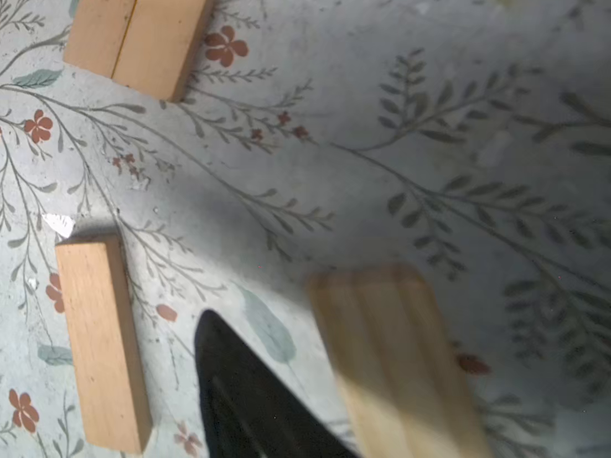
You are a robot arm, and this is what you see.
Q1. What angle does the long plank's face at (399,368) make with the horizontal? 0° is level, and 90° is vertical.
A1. 0 degrees

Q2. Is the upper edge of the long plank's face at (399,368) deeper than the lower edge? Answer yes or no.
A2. no

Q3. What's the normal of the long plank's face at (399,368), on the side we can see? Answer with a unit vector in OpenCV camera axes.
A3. (0.04, 0.23, -0.97)

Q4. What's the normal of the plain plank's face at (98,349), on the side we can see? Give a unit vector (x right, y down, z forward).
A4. (0.05, 0.23, -0.97)

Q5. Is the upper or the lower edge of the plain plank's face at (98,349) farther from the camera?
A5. the lower edge

